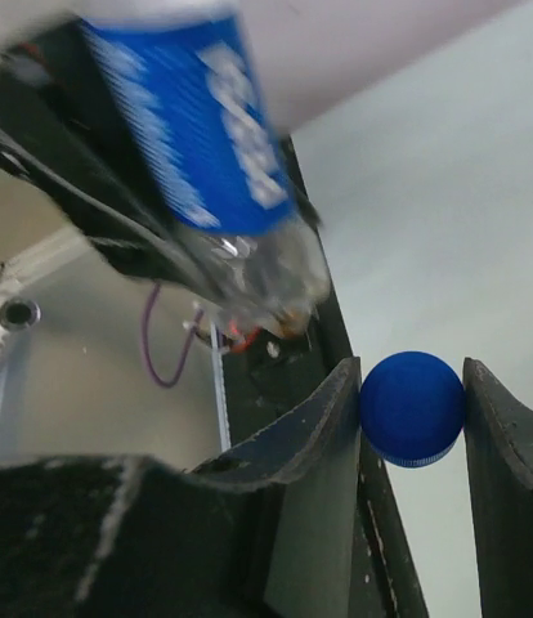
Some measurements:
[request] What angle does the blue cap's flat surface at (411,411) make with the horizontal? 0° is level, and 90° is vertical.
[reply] 22°
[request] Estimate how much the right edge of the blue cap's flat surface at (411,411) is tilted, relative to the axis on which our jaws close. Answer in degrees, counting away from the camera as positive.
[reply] 0
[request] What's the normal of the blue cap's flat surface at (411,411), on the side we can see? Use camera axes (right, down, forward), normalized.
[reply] x=-0.28, y=-0.31, z=-0.91
